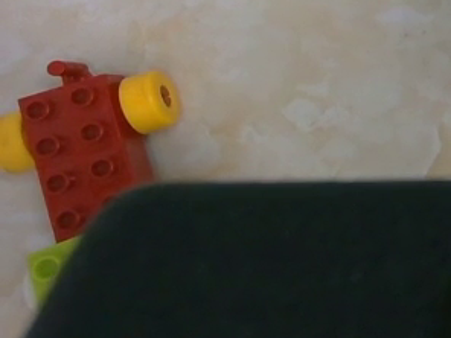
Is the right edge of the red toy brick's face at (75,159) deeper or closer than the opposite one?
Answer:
Closer
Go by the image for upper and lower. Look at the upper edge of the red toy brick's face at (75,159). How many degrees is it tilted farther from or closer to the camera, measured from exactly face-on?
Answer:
0 deg
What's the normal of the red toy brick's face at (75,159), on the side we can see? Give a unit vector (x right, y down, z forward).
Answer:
[-0.27, 0.03, -0.96]
